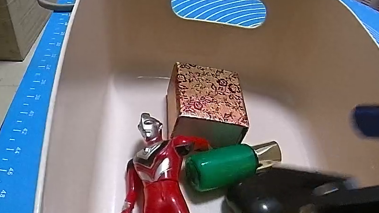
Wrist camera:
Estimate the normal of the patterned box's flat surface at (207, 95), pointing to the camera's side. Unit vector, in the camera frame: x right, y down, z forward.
(0.21, -0.67, -0.71)
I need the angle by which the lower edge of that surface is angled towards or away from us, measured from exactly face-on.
46° towards us
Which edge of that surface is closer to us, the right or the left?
the left edge
